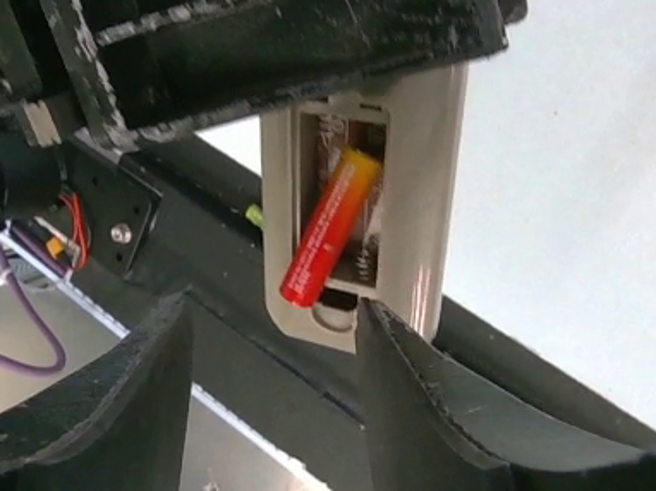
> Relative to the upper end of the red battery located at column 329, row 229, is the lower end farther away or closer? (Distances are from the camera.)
Farther away
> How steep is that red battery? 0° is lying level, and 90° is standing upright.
3°
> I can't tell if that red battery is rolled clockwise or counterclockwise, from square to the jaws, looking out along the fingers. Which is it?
CW
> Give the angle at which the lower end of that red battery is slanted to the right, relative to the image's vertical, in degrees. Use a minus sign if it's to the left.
-24
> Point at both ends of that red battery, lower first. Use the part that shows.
column 295, row 305 and column 364, row 153
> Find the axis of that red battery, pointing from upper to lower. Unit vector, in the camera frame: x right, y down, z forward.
x=-0.39, y=0.86, z=0.32
